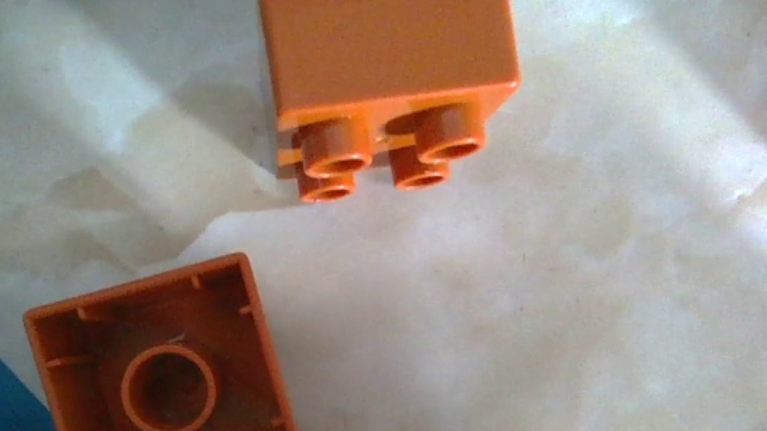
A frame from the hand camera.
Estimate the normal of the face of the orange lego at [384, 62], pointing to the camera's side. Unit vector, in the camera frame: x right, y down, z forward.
(0.17, -0.18, -0.97)
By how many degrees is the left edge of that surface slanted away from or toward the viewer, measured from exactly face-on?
Toward the viewer by 10 deg
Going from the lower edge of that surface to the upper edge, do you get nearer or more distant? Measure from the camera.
More distant
